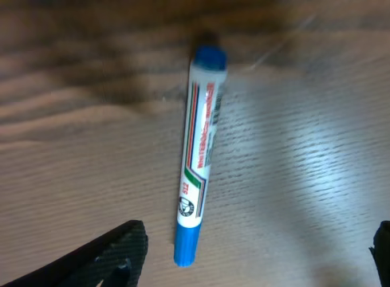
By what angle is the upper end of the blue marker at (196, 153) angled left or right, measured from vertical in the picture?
6 deg right.
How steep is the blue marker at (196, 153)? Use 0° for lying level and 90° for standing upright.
1 deg.
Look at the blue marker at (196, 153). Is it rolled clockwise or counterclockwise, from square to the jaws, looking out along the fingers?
Clockwise.
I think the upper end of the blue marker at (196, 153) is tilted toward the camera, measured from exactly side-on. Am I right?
Yes.
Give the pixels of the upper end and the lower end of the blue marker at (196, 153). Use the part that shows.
(209, 45) and (184, 266)
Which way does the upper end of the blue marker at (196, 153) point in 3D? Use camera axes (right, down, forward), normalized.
x=0.09, y=-0.87, z=-0.49
